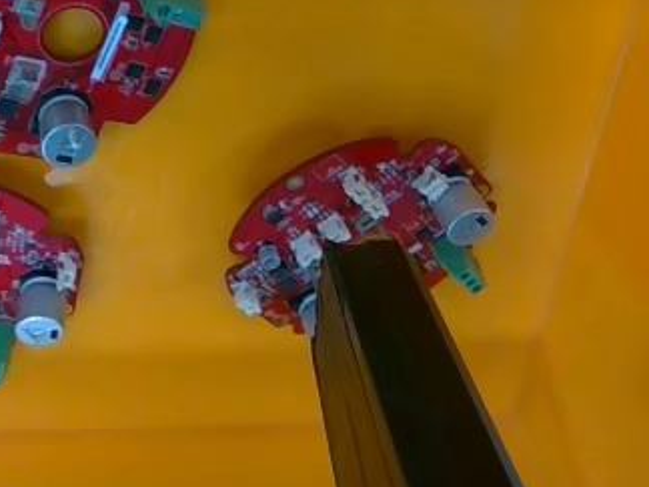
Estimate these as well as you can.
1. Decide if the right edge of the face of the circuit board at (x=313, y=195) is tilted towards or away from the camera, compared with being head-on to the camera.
Away from the camera
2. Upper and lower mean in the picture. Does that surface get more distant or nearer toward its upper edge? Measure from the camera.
Nearer
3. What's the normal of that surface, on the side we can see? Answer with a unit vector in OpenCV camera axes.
[0.30, 0.75, -0.59]
